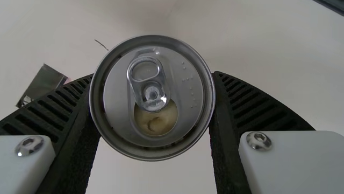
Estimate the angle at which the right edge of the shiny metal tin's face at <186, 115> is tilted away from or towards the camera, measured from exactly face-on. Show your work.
Normal (right, down, forward): [0.06, -0.03, -1.00]
Result: 7° away

